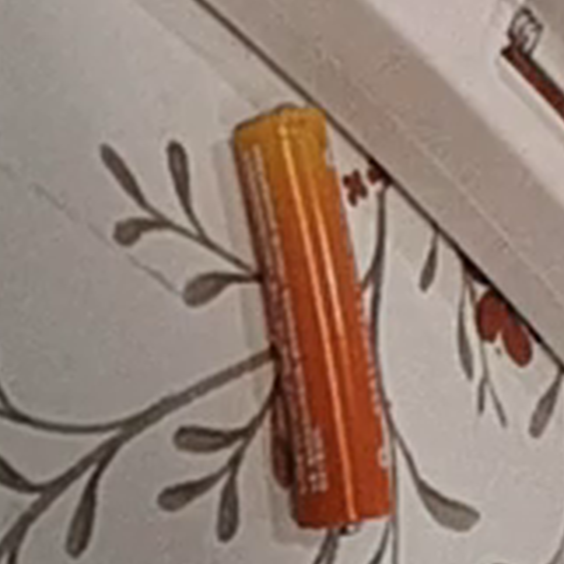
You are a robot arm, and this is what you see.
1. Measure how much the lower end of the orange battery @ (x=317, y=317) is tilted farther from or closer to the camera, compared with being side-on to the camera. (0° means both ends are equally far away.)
Closer by 7°.
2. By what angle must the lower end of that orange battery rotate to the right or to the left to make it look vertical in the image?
Turn it left by 10°.
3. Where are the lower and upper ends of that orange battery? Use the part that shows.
(x=348, y=526) and (x=272, y=111)
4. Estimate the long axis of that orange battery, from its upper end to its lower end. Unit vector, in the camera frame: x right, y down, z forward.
[0.21, 0.97, -0.15]
